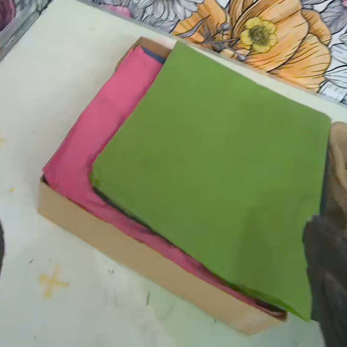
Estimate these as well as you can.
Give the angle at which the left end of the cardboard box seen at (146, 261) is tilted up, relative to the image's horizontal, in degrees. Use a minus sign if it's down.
31
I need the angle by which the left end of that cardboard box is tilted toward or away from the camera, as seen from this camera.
8° toward.
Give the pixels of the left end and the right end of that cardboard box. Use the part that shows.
(33, 194) and (281, 342)
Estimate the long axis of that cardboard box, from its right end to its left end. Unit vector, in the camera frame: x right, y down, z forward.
x=-0.89, y=-0.44, z=-0.10
